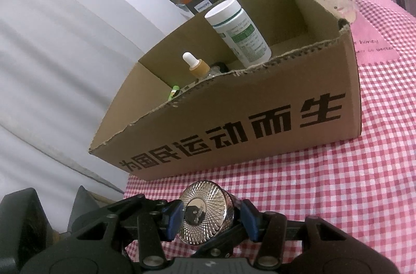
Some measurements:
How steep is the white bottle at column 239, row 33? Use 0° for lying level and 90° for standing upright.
89°.
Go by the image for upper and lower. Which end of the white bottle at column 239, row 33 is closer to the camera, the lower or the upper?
The upper end.
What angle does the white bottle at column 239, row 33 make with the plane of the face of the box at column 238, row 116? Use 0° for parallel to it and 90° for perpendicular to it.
4°.
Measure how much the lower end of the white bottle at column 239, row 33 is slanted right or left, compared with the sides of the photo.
35° right.
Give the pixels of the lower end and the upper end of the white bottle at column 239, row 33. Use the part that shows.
column 260, row 64 and column 217, row 4
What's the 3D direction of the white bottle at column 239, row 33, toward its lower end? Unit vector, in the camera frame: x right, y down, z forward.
[0.60, 0.53, 0.61]
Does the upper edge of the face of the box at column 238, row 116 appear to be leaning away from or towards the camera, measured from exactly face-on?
Towards the camera.
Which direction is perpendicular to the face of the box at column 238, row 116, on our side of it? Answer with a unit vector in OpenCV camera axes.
[-0.11, 0.85, -0.52]
